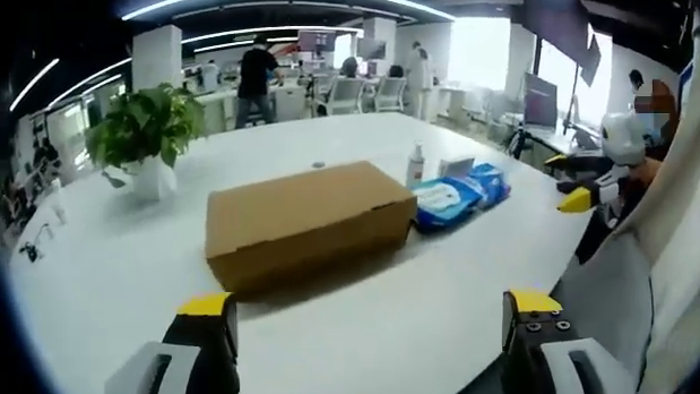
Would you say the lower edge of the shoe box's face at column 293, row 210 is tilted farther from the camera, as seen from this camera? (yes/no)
No
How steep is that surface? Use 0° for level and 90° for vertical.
0°
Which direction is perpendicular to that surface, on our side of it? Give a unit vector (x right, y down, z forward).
[0.00, -0.85, -0.52]
